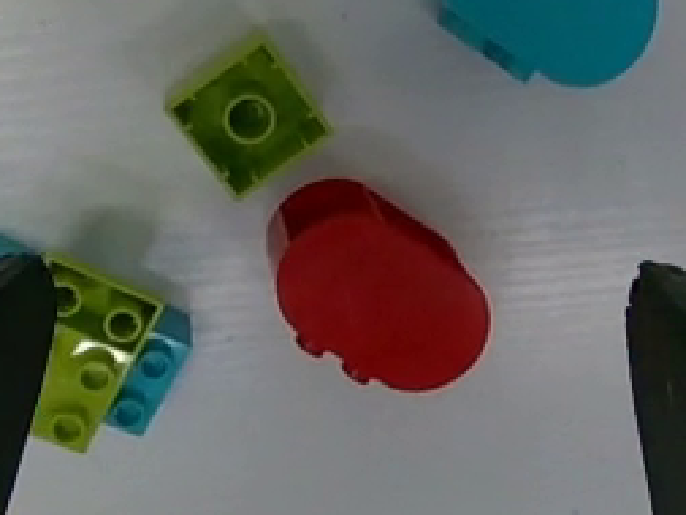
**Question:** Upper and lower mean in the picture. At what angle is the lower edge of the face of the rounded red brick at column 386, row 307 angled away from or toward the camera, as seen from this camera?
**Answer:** away by 26 degrees

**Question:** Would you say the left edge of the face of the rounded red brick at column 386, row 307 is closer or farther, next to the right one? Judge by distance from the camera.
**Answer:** closer

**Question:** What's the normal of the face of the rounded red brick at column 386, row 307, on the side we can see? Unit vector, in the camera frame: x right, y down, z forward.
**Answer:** x=0.14, y=0.38, z=-0.91

